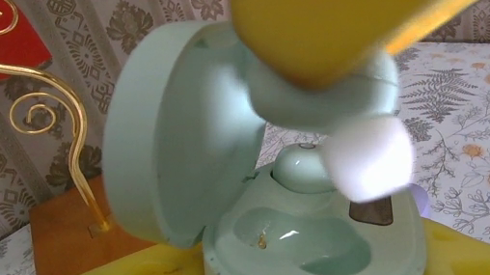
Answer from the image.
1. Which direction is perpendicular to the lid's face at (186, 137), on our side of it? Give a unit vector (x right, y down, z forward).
[0.94, 0.13, -0.31]
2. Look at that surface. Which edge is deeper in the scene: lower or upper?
lower
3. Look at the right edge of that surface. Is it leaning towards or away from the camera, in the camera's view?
away
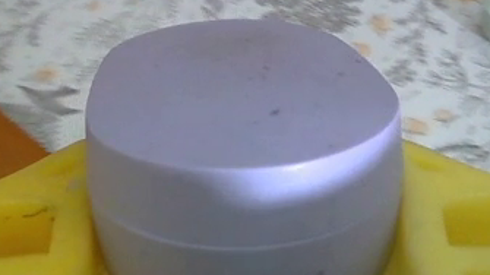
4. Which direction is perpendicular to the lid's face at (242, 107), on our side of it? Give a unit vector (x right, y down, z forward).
[-0.03, -0.84, -0.55]
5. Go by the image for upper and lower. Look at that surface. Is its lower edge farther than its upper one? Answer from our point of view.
no
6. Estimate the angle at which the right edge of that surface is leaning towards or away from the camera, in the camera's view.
3° towards
